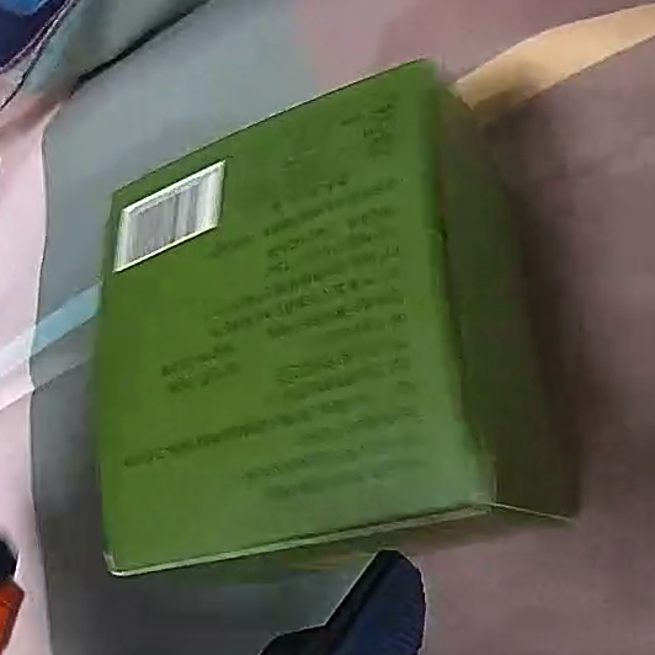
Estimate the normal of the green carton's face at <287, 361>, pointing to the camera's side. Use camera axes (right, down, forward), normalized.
[-0.53, -0.25, -0.81]
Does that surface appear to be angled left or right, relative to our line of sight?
Left
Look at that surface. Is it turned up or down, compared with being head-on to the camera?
Up
